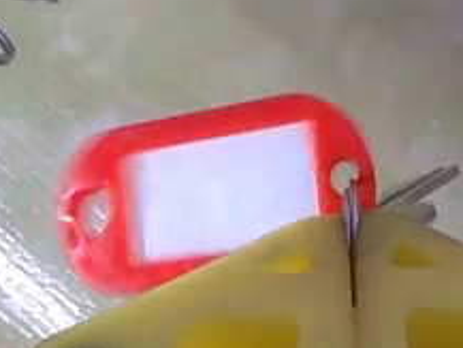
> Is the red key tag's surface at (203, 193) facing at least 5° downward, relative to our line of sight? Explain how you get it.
Normal (right, down, forward): [-0.50, 0.25, -0.83]
Result: yes
